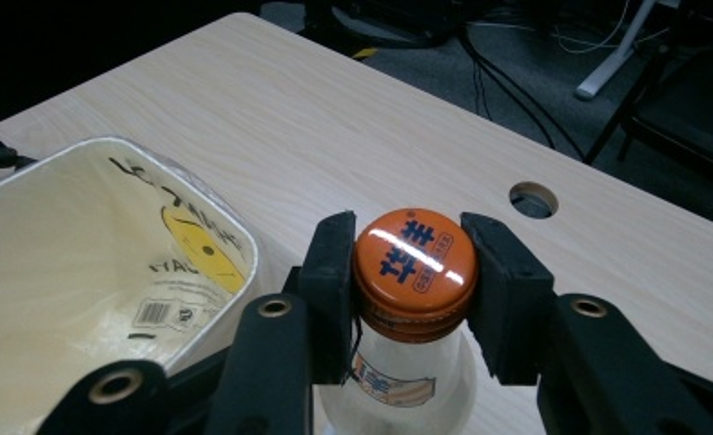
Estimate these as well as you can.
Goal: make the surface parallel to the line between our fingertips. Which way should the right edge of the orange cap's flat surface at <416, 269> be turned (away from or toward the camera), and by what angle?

0 degrees

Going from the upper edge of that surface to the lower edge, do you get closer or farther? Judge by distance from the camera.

closer

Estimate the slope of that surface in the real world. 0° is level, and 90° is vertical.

4 degrees

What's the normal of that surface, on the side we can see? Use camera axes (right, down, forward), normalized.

(-0.03, -0.65, -0.76)

